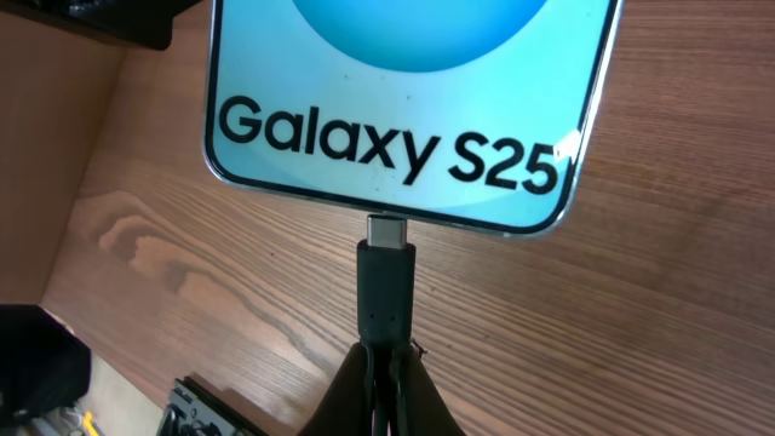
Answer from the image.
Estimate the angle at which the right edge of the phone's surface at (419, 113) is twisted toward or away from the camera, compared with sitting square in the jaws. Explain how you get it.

Normal (right, down, forward): [-0.09, 0.10, -0.99]
Line between the fingertips: [1.00, 0.01, 0.00]
Result: 5 degrees toward

